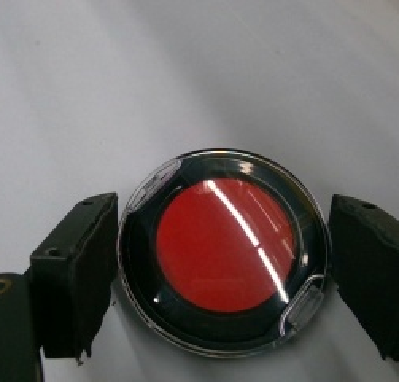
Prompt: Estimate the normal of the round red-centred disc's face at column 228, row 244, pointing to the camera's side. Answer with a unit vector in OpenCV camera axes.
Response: x=0.00, y=-0.30, z=-0.95

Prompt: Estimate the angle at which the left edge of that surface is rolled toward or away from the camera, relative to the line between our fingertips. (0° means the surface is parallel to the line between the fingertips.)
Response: 2 deg away.

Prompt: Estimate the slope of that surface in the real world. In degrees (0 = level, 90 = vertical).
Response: 8 deg.

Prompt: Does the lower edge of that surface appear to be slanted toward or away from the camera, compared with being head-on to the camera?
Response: Toward.

